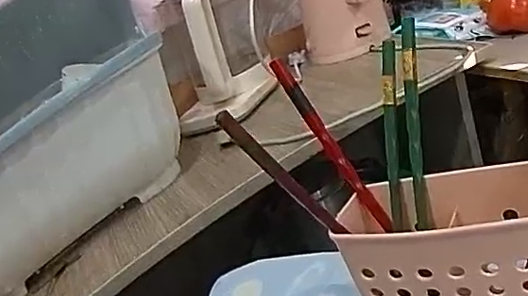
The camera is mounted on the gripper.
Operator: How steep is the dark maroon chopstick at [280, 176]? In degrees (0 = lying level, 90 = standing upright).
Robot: 69°
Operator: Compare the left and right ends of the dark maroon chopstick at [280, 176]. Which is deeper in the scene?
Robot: right
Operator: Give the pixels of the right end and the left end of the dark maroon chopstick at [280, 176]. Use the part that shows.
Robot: [345, 237] and [218, 113]
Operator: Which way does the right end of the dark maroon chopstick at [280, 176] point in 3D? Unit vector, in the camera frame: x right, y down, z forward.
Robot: [0.71, 0.66, 0.25]
